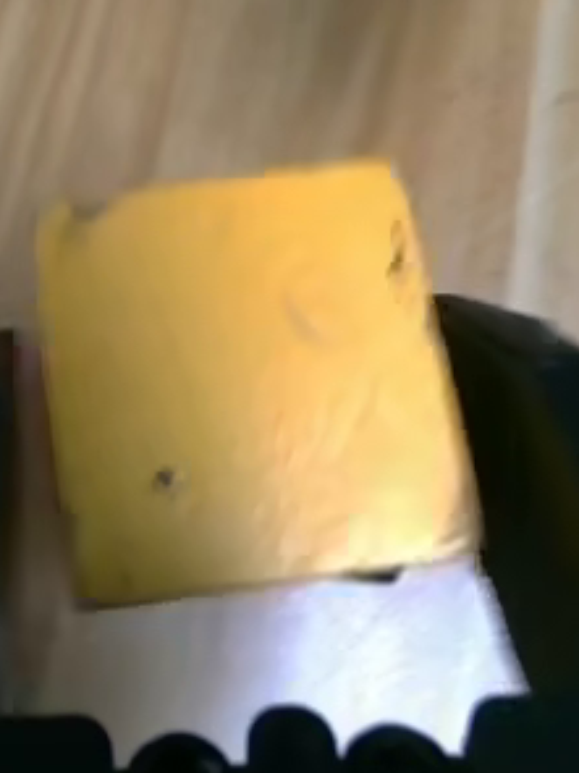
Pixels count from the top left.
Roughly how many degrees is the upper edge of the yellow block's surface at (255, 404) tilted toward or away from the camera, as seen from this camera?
Away by 7°
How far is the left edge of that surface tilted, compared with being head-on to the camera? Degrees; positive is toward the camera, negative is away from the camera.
7
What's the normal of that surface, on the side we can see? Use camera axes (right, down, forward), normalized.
x=0.15, y=-0.13, z=-0.98
